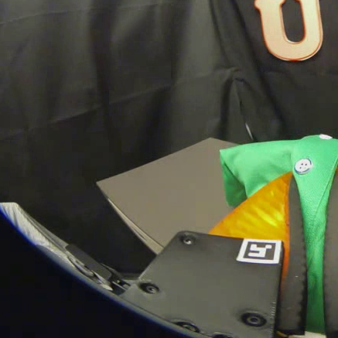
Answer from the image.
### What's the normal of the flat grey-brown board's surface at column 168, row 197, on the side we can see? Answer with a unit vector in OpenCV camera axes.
x=-0.22, y=-0.83, z=-0.51

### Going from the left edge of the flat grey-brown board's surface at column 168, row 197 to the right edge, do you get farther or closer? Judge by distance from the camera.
Closer

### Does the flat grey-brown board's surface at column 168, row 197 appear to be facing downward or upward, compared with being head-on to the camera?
Up

